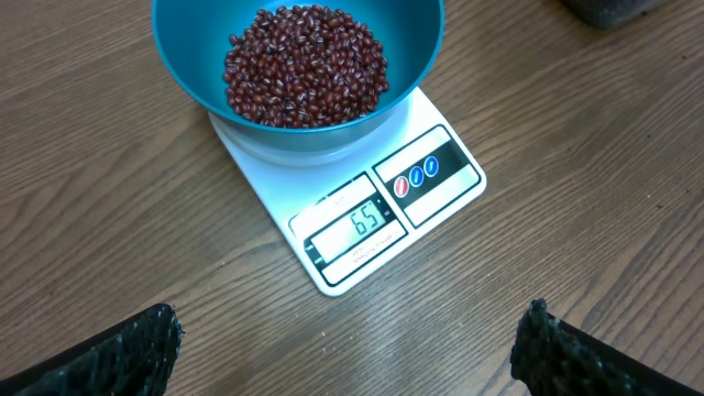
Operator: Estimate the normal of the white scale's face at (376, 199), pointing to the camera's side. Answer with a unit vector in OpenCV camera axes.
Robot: x=0.11, y=-0.21, z=-0.97
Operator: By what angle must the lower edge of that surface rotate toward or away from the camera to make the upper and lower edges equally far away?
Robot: Turn it away from the camera by 12°.
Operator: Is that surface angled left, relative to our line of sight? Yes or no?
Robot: No.
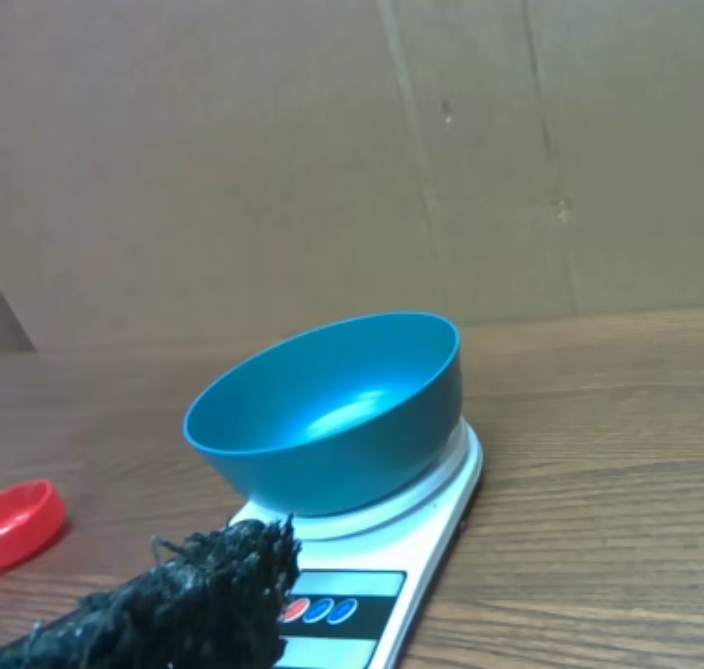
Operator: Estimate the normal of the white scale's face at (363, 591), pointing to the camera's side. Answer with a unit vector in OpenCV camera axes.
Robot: x=-0.34, y=-0.84, z=-0.43
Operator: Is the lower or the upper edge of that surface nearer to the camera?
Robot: The lower edge.
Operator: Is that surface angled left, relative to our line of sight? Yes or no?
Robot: Yes.
